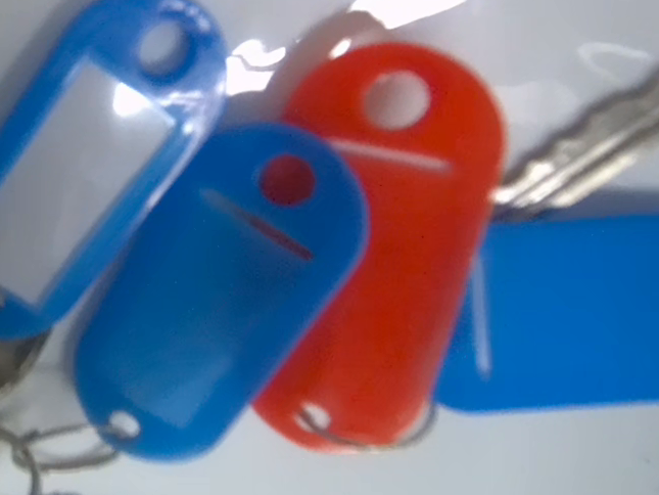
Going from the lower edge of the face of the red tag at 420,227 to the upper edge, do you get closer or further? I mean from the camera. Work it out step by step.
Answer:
Normal (right, down, forward): [0.35, 0.34, -0.87]
Result: Closer
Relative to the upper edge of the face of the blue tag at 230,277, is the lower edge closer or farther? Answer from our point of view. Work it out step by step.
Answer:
Normal (right, down, forward): [0.16, 0.30, -0.94]
Result: Farther
